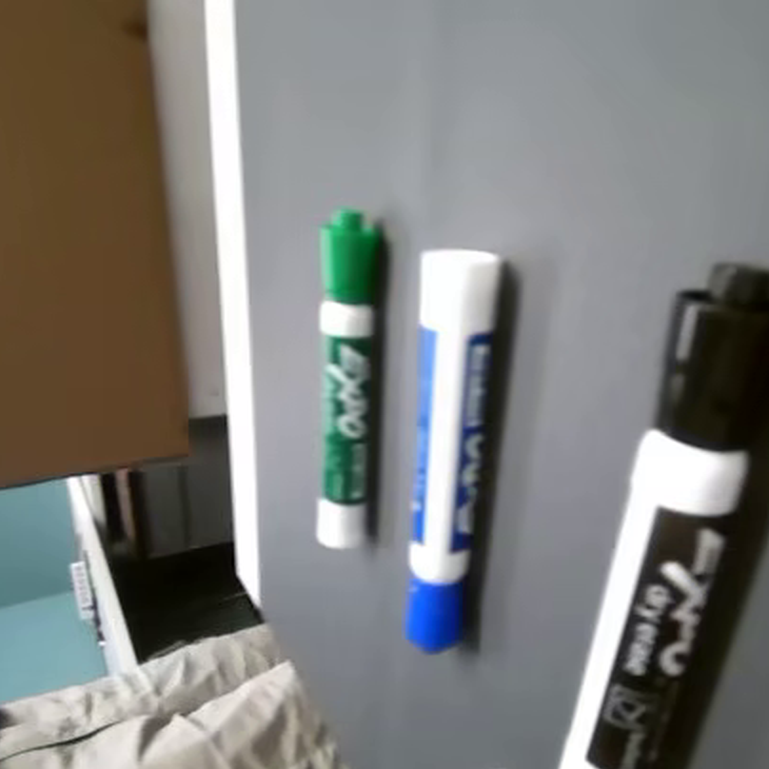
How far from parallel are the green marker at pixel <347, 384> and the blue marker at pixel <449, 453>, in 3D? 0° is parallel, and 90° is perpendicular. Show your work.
Ends: lower <345, 547>; upper <348, 211>
Axis, upper to lower (right, down, forward): [-0.04, 0.95, 0.31]
Other ends: upper <465, 250>; lower <433, 652>
Other axis, lower to upper: [0.04, -0.95, -0.30]
Result: 0 degrees
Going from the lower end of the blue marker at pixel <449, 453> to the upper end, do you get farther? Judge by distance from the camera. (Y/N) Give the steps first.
Ends: upper <465, 250>; lower <433, 652>
Axis, lower to upper (right, down, forward): [0.04, -0.95, -0.30]
Result: N
